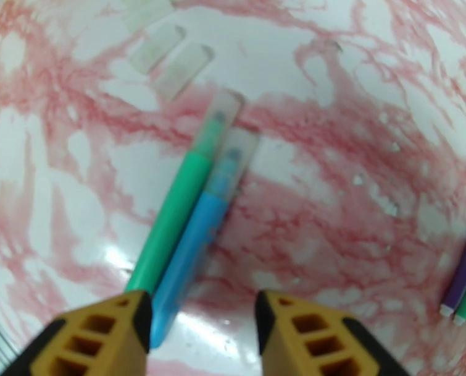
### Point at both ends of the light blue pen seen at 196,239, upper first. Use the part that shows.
246,129 and 145,345

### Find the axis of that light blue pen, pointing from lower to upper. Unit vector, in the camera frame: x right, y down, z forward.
[0.40, -0.91, 0.10]

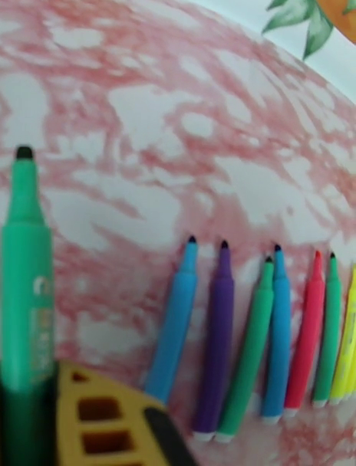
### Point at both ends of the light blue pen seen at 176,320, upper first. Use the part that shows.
191,236 and 153,401

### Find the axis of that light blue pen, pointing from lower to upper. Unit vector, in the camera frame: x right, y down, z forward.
[0.14, -0.90, 0.42]

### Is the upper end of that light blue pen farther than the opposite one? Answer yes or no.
Yes.

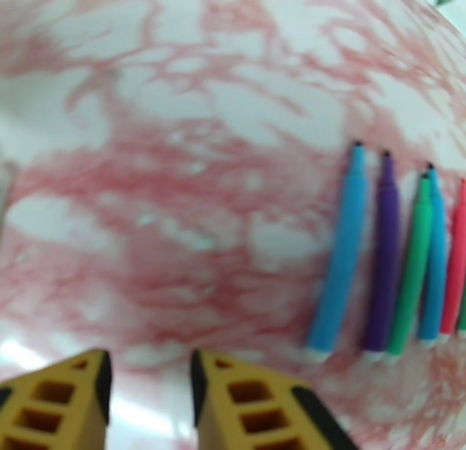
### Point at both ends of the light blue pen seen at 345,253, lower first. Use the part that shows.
313,361 and 358,142

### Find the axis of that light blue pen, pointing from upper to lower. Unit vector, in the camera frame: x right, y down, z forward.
[-0.26, 0.95, -0.20]

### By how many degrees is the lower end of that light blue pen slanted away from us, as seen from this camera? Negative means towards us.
-12

